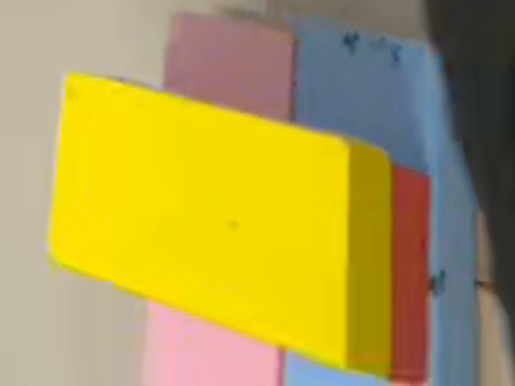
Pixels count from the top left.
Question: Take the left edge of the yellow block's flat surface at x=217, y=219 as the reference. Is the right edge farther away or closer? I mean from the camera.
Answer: Closer.

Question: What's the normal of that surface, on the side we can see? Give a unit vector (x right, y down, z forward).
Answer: x=-0.50, y=-0.09, z=-0.86

